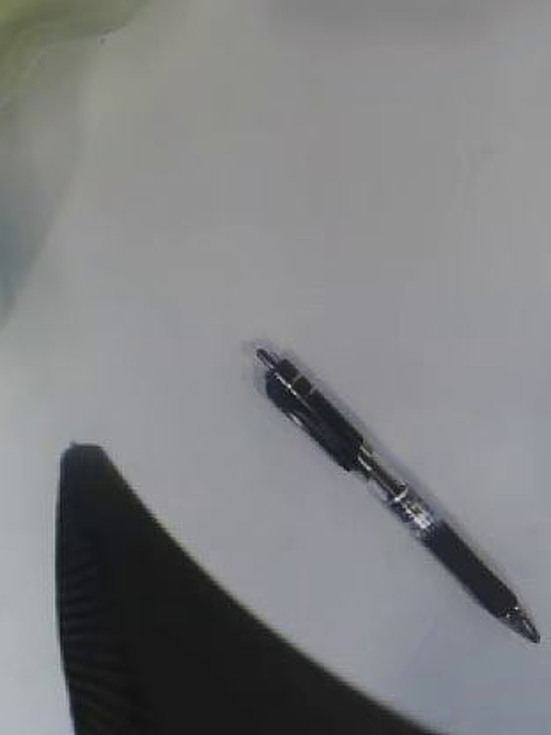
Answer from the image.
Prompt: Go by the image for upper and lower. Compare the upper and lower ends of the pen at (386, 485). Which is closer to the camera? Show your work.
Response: Ends: lower (539, 640); upper (254, 353)
Axis, upper to lower (right, down, forward): x=0.68, y=0.72, z=0.14
Result: upper

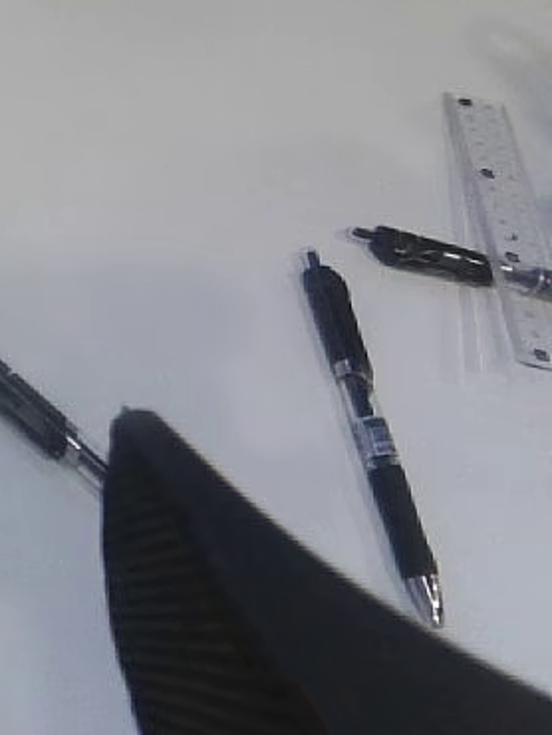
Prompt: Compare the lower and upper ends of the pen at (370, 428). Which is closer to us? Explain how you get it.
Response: Ends: upper (312, 250); lower (434, 627)
Axis, lower to upper (right, down, forward): x=-0.21, y=-0.90, z=0.38
Result: lower

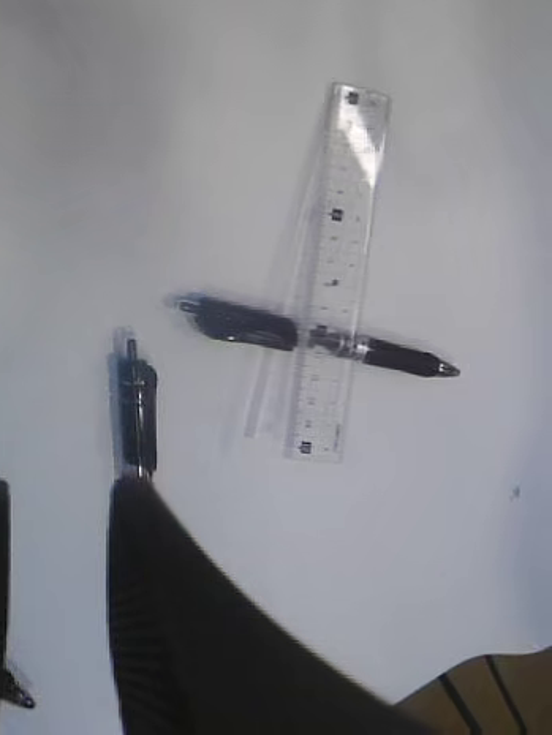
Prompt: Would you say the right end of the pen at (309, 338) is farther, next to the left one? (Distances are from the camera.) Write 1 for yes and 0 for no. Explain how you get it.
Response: Ends: right (460, 370); left (176, 310)
Axis, left to right (right, down, forward): x=0.79, y=0.15, z=0.59
Result: 1

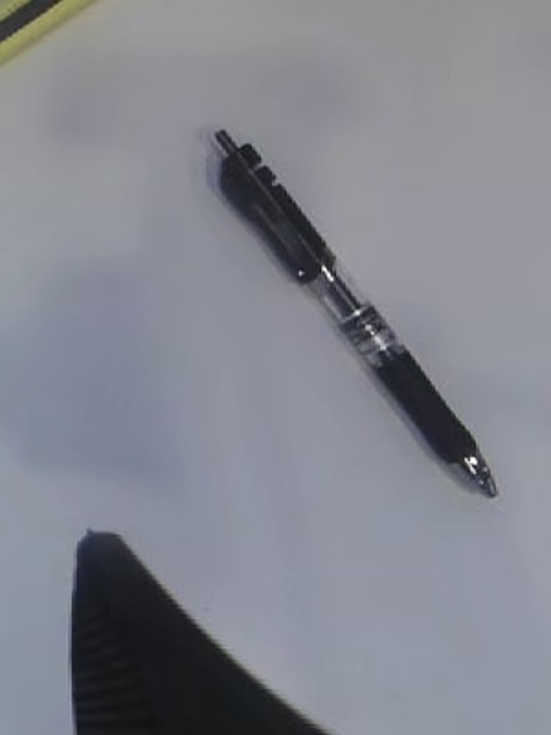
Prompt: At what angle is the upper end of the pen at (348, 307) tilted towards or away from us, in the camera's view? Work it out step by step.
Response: Ends: upper (213, 136); lower (496, 495)
Axis, lower to upper (right, down, forward): x=-0.58, y=-0.80, z=-0.11
Result: towards by 6 degrees

